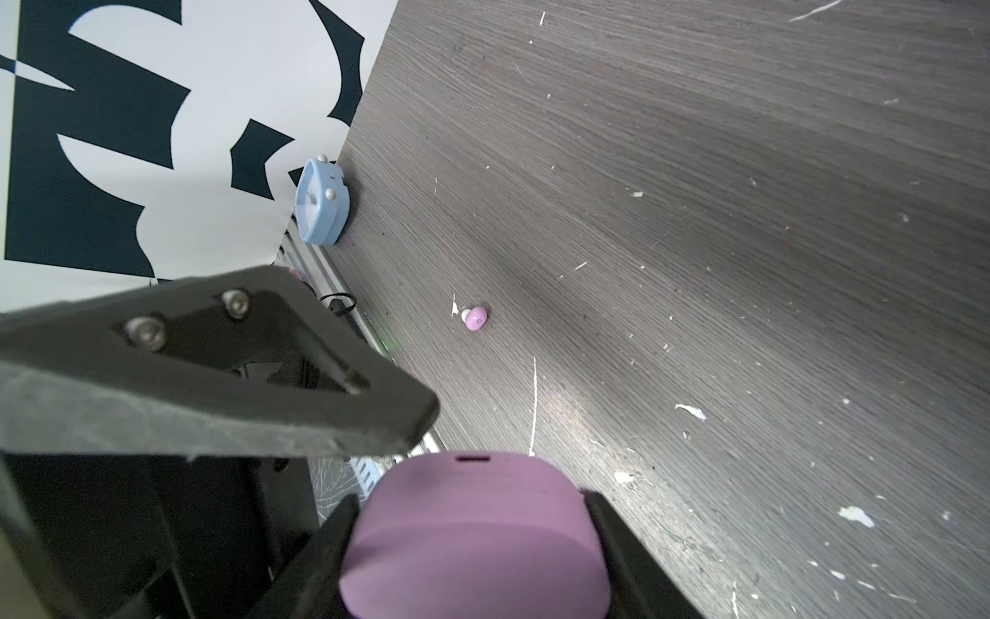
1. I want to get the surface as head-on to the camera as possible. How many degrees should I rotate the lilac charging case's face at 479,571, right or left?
Turn it 1 deg left
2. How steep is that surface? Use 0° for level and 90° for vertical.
44 deg
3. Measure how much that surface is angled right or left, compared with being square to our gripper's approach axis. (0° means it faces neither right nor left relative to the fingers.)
0 deg
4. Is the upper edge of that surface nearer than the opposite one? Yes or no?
Yes
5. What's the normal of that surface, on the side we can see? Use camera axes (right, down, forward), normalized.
(0.06, 0.24, -0.97)
